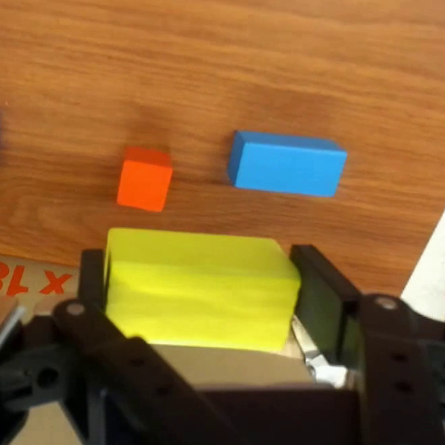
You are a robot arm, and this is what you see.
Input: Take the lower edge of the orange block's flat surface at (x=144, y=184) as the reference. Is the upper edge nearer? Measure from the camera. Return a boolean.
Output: True
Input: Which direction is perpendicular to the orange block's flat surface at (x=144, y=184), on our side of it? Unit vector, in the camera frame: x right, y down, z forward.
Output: (0.07, 0.48, -0.88)
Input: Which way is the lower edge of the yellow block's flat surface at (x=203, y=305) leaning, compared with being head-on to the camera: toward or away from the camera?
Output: Away from the camera.
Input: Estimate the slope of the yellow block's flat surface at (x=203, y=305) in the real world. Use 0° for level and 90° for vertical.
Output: 7 degrees.
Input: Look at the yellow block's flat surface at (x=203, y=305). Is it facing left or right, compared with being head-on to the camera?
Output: Right.
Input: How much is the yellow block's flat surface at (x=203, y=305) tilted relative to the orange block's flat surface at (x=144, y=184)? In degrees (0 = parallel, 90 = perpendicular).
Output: 10 degrees.
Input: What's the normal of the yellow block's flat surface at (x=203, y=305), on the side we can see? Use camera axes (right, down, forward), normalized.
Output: (0.21, 0.37, -0.90)
